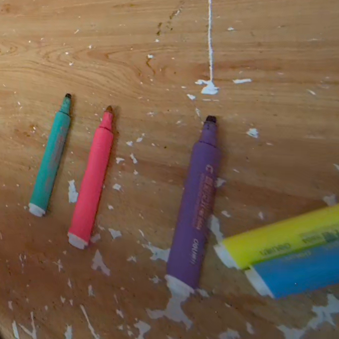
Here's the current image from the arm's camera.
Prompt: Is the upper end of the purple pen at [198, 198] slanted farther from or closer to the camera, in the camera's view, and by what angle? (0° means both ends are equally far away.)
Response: Farther by 19°.

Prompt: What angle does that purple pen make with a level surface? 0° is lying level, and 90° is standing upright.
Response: 0°.

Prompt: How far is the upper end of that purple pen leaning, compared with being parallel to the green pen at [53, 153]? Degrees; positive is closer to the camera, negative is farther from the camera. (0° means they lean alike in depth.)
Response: 1

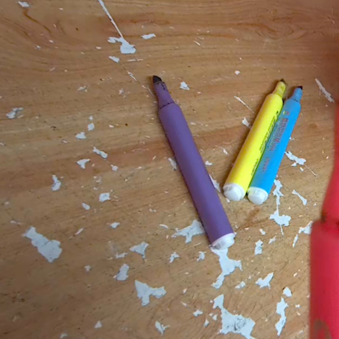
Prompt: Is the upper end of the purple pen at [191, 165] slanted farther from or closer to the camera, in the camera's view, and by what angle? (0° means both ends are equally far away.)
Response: Farther by 21°.

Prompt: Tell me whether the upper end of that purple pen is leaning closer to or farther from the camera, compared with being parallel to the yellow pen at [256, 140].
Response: Closer.

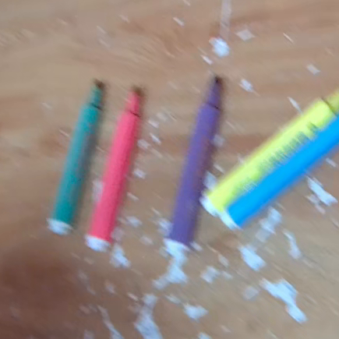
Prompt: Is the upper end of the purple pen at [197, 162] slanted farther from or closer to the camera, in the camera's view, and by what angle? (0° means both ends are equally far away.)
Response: Farther by 20°.

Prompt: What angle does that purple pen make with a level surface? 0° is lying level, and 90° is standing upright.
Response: 1°.

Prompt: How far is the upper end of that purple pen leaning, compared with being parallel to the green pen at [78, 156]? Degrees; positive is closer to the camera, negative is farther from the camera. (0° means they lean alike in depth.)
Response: 2

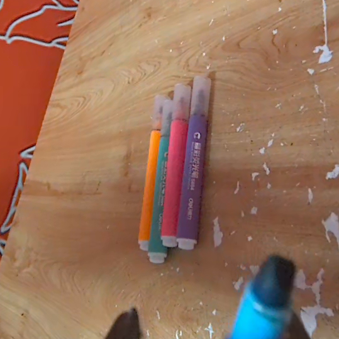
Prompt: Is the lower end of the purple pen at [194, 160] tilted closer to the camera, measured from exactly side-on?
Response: Yes.

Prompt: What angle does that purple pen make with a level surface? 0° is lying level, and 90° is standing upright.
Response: 1°.

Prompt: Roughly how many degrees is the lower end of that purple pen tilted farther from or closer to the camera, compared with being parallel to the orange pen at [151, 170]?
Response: Farther by 4°.

